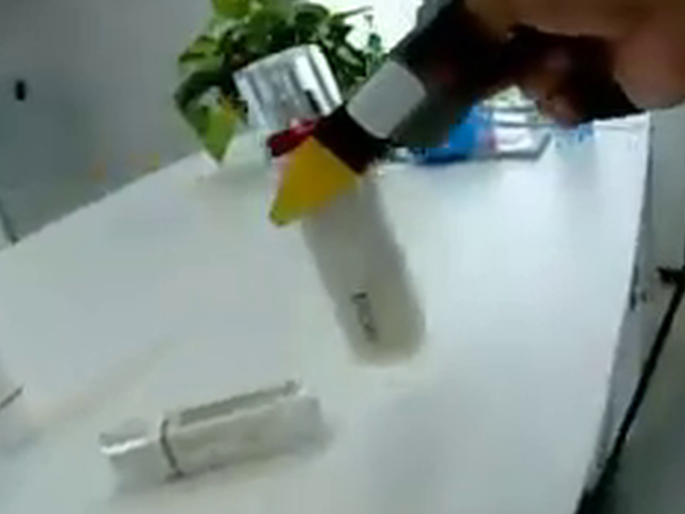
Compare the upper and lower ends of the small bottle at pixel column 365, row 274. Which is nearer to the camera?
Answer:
upper
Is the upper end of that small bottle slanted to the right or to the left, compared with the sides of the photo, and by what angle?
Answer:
left by 20°
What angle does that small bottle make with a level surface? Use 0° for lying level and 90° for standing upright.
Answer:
81°
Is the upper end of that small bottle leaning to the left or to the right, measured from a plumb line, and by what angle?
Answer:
left by 8°
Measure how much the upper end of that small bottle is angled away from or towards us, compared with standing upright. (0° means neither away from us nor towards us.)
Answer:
away by 3°
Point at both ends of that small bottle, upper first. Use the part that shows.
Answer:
column 332, row 189 and column 395, row 361
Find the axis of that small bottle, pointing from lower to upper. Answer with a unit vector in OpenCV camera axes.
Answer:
x=-0.33, y=-0.90, z=-0.27
